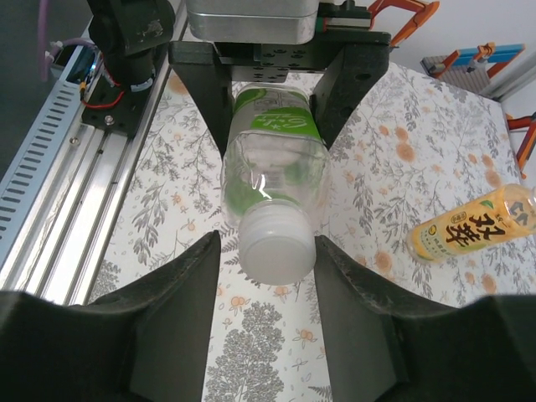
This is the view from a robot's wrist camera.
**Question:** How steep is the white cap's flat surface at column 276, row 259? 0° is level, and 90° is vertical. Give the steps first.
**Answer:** Normal (right, down, forward): (0.02, 0.55, -0.84)
Up: (0.29, -0.39, -0.87)
Result: 59°.

